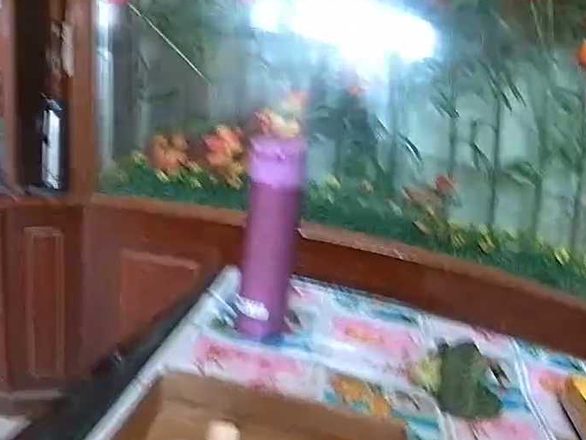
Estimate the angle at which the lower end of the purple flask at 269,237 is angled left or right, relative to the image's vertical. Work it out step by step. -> Ends: lower 258,339; upper 275,136
Result: left by 5°
